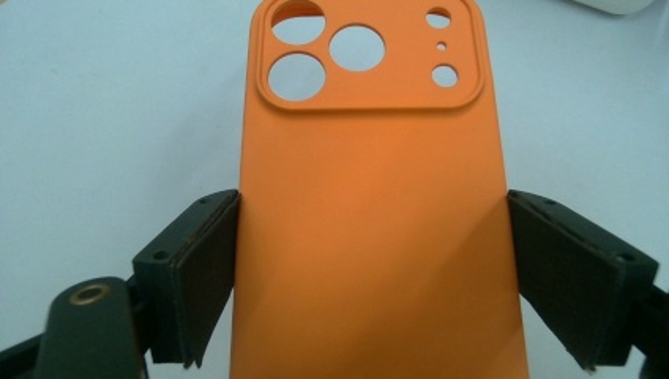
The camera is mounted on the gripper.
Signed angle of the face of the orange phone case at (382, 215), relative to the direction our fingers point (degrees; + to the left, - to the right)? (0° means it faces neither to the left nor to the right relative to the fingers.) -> 0
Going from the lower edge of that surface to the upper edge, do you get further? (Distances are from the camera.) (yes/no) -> yes
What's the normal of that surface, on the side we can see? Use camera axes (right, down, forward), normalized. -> [-0.01, -0.22, -0.98]
